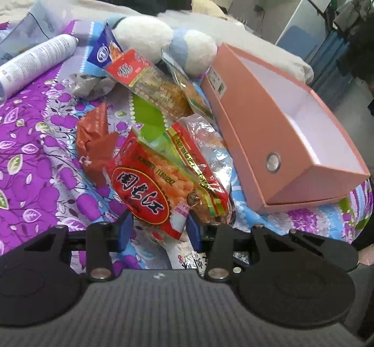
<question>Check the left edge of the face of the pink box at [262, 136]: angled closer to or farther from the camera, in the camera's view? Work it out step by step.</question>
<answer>Normal (right, down, forward): [-0.90, -0.06, -0.42]
Result: Farther.</answer>
